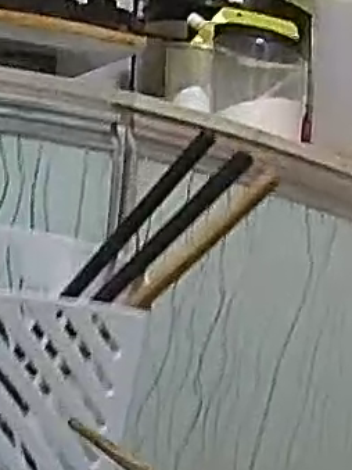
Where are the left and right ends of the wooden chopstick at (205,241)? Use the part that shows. (130,308) and (278,176)
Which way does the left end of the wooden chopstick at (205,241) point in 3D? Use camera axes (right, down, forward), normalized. x=-0.73, y=0.68, z=0.07
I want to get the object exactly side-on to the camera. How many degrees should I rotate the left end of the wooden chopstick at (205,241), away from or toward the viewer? turn it 3° toward the viewer
